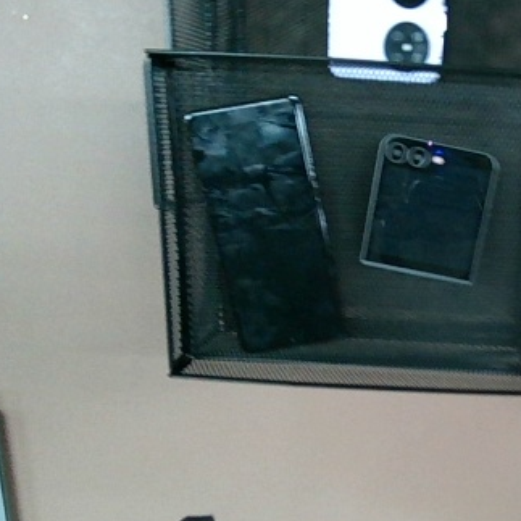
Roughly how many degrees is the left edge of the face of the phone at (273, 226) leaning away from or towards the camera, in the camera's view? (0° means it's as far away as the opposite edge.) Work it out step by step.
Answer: Normal (right, down, forward): x=-0.21, y=0.17, z=-0.96
Result: away from the camera by 11°
